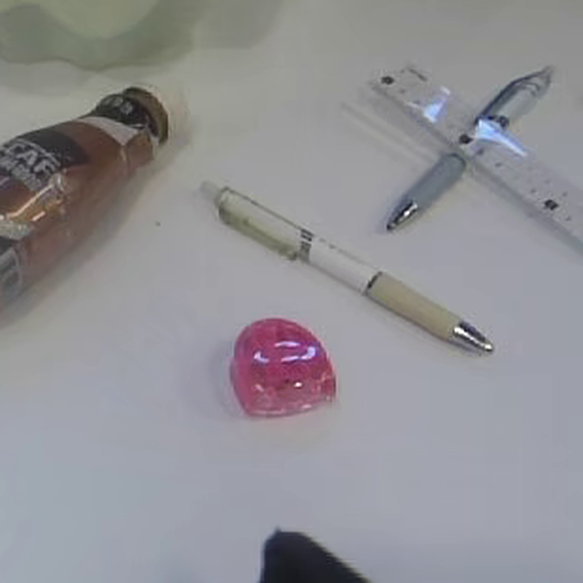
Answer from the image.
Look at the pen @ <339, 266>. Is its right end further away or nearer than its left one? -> Nearer.
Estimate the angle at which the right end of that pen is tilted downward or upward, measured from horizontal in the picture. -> Down by 29 degrees.
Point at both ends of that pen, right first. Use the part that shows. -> <492, 350> and <200, 189>
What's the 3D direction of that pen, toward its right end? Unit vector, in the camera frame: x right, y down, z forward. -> x=0.81, y=0.51, z=-0.28
